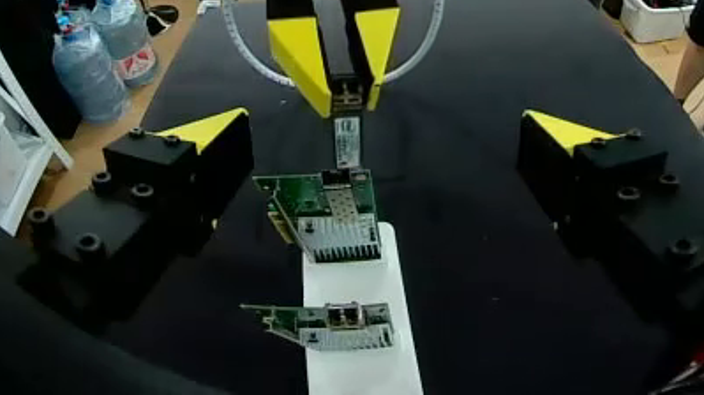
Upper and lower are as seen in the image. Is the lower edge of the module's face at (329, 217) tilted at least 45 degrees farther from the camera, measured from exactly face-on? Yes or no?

Yes

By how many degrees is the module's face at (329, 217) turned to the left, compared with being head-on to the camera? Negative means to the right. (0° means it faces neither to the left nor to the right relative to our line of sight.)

0

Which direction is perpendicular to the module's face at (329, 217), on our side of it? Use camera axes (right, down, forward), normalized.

x=0.05, y=0.83, z=-0.56

